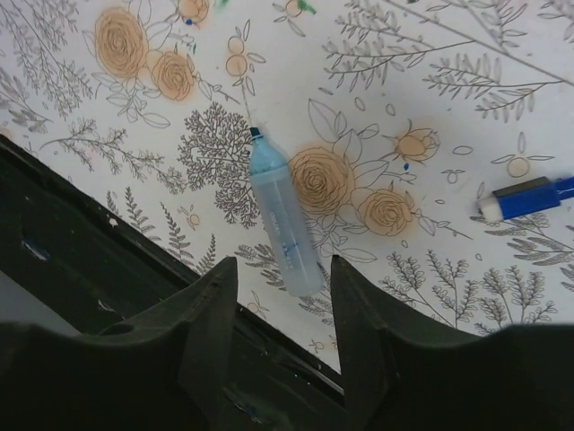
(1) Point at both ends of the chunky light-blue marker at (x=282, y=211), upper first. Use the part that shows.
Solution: (x=257, y=126) and (x=306, y=296)
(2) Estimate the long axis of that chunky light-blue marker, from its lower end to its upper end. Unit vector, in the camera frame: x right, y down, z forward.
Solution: [-0.27, -0.93, -0.26]
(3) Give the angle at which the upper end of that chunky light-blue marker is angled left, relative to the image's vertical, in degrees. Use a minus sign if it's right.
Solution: 16
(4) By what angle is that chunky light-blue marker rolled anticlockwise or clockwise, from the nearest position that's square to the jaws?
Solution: Anticlockwise by 18°
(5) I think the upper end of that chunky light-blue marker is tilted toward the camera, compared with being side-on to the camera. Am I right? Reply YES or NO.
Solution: YES
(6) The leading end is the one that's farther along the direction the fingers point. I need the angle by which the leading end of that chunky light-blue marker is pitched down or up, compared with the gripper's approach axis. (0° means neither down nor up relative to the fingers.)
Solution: Up by 56°
